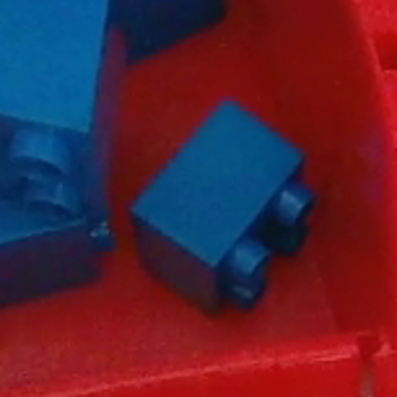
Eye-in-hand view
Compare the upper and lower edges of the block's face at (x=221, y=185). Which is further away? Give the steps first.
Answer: Normal (right, down, forward): [-0.03, -0.40, -0.92]
Result: Upper.
